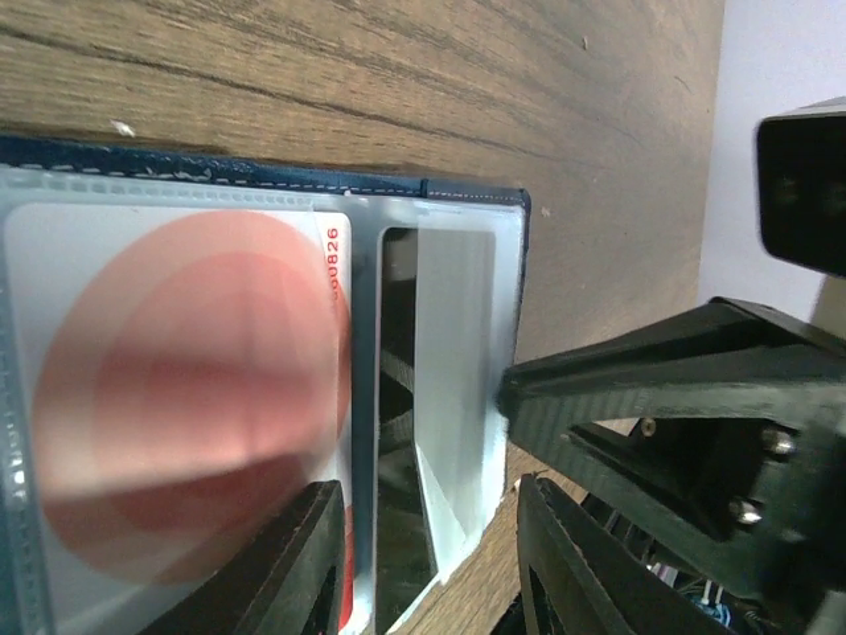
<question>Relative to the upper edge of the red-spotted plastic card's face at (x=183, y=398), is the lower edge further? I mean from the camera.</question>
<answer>Yep.</answer>
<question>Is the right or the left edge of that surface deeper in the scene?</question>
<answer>Right.</answer>
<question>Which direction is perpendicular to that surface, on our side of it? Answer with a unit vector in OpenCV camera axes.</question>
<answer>(0.78, 0.10, -0.62)</answer>
